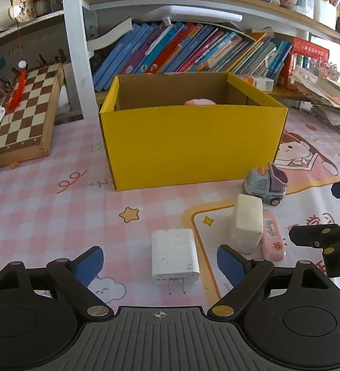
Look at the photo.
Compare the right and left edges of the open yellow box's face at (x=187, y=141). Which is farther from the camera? right
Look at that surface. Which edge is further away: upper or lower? lower
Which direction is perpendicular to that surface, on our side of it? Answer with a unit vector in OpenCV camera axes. (0.14, 0.67, -0.73)
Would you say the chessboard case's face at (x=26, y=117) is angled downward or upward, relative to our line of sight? up
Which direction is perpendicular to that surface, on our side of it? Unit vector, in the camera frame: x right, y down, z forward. (0.07, -0.39, -0.92)
